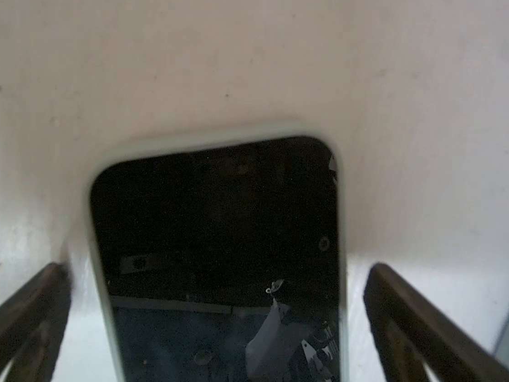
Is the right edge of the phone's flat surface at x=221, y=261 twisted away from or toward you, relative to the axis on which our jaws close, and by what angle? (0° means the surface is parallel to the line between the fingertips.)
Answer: Away by 5°.
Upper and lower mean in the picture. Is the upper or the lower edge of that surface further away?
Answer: Lower.
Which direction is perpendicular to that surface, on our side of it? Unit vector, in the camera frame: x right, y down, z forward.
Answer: (0.20, 0.42, -0.89)
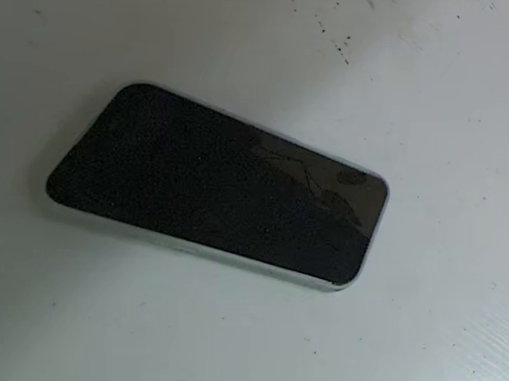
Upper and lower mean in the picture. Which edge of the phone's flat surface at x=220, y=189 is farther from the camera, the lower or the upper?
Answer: Upper.
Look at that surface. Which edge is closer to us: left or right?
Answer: Left.
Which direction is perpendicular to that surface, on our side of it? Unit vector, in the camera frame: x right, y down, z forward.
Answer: (0.27, -0.33, -0.90)
